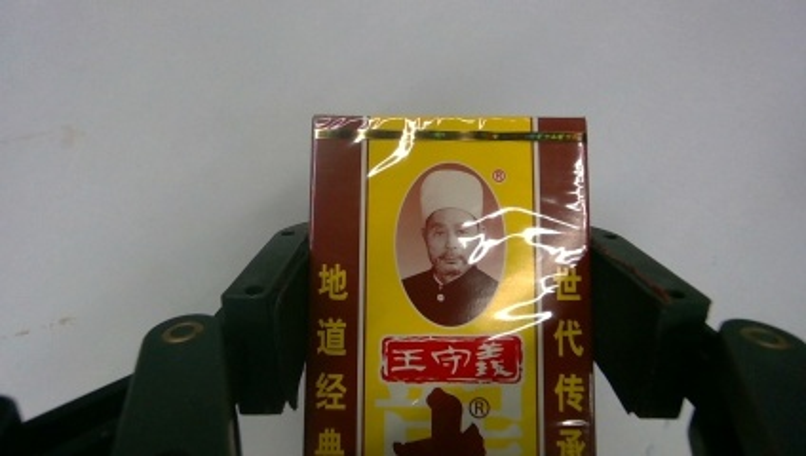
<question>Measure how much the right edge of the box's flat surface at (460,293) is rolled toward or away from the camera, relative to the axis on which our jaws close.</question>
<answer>0°</answer>
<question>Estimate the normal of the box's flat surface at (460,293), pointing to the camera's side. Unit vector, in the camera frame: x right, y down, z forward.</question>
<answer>[0.00, -0.14, -0.99]</answer>
